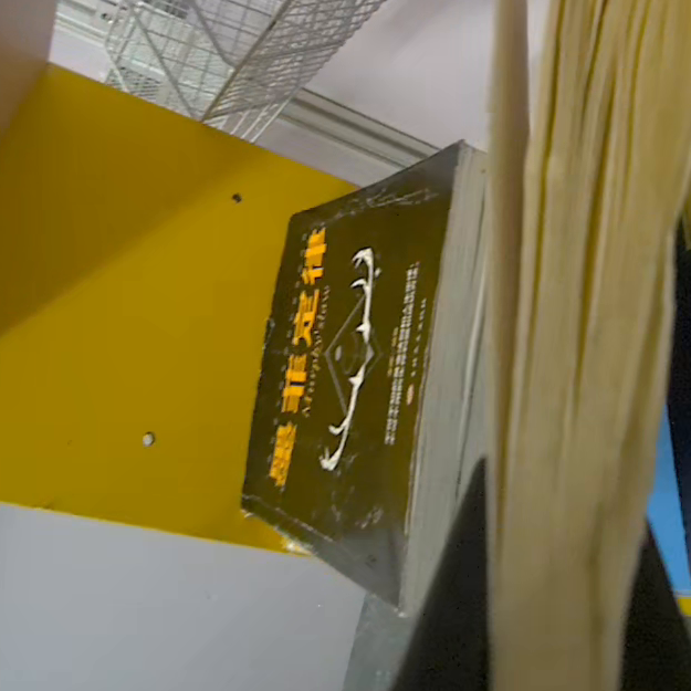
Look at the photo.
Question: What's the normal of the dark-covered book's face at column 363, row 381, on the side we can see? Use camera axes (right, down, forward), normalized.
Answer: (-0.93, -0.15, -0.33)

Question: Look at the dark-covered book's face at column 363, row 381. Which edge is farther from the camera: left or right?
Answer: The left edge

